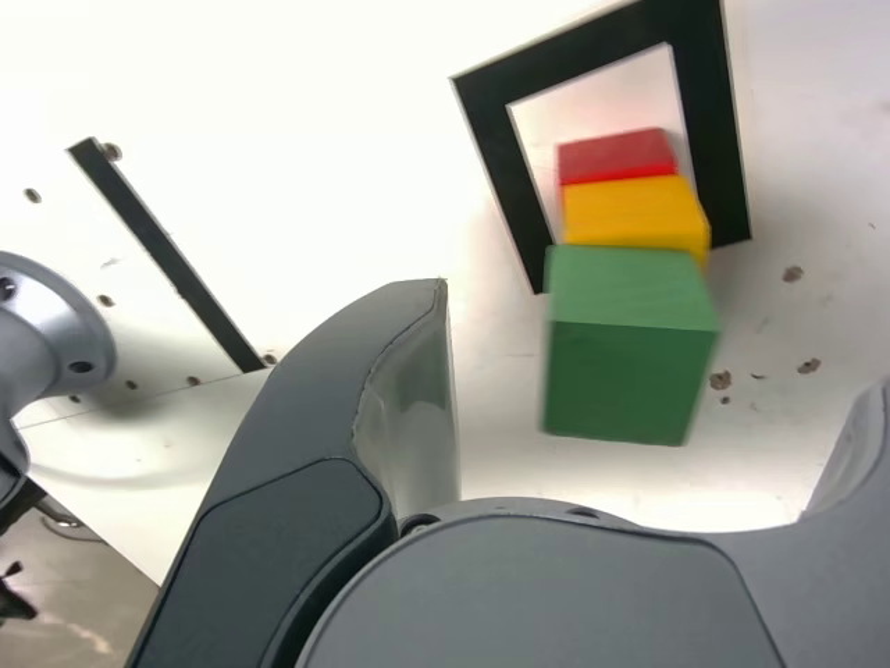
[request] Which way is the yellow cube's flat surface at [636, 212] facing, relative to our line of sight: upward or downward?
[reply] up
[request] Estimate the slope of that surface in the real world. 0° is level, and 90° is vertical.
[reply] 88 degrees
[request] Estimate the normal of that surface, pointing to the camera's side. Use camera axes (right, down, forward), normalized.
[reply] (-0.20, -0.78, -0.59)
